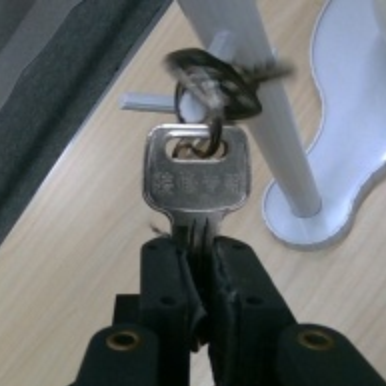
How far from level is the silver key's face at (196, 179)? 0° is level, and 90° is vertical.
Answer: 30 deg
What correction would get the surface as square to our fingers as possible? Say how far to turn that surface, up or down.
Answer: Turn it down by 17 deg
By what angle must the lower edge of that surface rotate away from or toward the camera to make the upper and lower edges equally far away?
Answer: Turn it away from the camera by 7 deg
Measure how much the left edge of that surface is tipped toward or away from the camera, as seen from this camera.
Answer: Toward the camera by 3 deg
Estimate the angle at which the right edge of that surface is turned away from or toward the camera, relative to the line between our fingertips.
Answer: Toward the camera by 2 deg
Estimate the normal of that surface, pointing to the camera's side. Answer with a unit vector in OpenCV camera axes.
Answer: x=0.04, y=-0.09, z=-1.00
